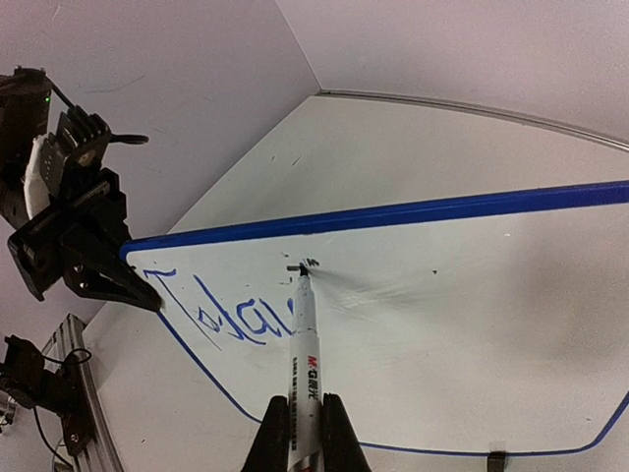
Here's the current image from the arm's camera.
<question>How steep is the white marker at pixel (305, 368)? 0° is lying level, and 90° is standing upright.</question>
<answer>17 degrees</answer>
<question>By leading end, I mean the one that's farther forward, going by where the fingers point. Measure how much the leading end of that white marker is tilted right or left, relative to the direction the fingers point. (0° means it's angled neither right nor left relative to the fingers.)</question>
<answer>0 degrees</answer>
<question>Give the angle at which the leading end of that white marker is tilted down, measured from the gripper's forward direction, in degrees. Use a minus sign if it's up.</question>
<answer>-3</answer>
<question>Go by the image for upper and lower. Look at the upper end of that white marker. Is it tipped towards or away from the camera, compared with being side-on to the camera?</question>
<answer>away</answer>
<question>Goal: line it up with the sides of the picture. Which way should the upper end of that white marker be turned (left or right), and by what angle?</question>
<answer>0 degrees</answer>
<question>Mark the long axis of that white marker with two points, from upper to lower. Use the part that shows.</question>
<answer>(305, 265) and (305, 471)</answer>
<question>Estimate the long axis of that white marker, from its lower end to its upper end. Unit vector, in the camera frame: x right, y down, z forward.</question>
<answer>x=-0.02, y=-0.48, z=0.88</answer>
